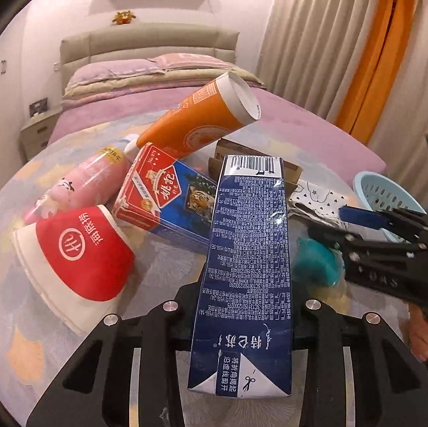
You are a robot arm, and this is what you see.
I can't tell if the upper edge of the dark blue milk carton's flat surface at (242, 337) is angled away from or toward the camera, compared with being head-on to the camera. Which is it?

Away

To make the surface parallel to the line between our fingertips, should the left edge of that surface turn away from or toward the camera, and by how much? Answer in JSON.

{"turn": "none", "degrees": 0}

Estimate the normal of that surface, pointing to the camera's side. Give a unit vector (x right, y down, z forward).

[-0.09, -0.73, -0.68]

